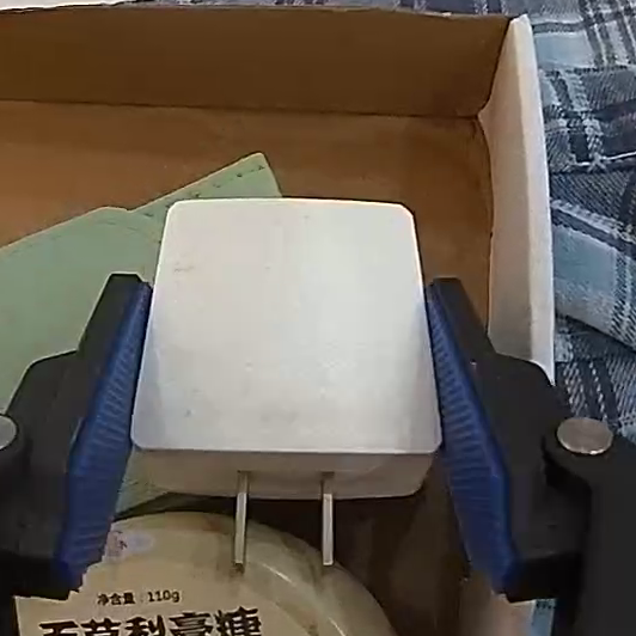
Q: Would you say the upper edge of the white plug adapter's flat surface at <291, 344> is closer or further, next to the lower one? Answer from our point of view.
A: Further.
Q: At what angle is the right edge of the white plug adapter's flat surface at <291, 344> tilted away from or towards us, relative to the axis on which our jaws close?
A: 0°.
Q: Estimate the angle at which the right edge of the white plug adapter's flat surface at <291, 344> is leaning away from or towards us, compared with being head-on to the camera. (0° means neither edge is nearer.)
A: Away by 1°.
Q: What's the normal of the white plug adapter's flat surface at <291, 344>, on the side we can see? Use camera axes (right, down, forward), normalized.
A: [0.06, -0.34, -0.94]
